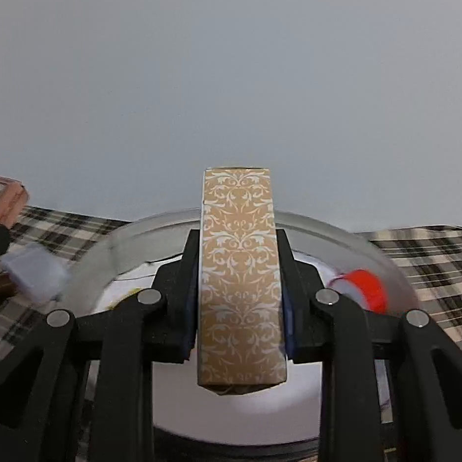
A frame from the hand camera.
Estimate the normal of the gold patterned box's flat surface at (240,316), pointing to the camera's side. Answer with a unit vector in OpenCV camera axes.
[0.03, -0.50, -0.86]
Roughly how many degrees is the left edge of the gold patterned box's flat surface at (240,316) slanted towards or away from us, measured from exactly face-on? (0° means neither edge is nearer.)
3° towards us
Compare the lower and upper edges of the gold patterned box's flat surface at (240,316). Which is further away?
the upper edge
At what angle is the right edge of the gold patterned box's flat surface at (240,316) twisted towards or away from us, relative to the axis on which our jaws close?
2° away from us
